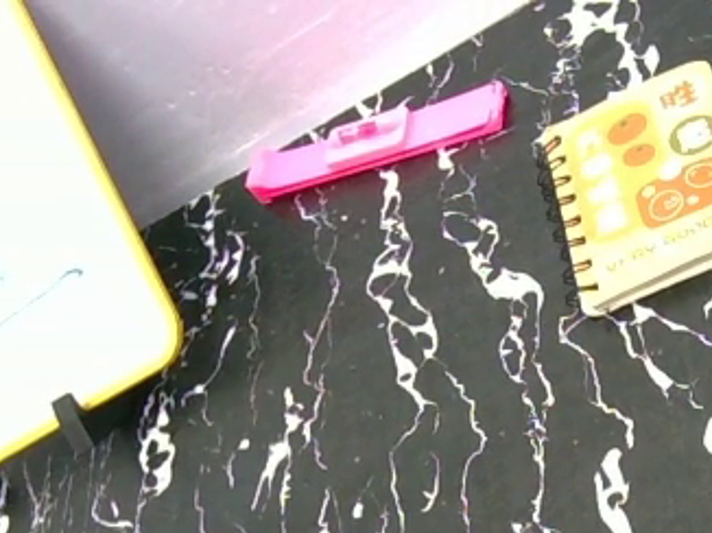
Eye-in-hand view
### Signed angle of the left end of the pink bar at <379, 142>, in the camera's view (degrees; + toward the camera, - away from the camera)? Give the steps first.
Ends: left <245, 183>; right <509, 103>
Axis, right to left (right, down, forward): [-0.81, 0.22, 0.55]
Result: -30

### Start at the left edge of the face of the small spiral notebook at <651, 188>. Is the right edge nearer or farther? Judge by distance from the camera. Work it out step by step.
Normal (right, down, forward): [-0.58, -0.55, -0.60]
Result: Nearer.

